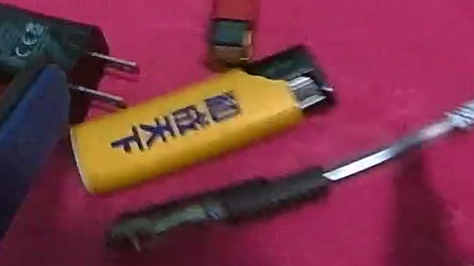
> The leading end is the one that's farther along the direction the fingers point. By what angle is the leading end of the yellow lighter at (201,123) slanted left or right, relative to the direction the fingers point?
Right by 67°
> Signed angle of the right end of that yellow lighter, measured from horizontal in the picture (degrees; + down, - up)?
-22
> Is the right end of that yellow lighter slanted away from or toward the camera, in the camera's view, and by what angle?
0°
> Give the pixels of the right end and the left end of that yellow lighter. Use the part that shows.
(323,69) and (77,169)
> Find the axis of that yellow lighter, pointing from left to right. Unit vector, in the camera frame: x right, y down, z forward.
x=0.91, y=-0.41, z=0.06
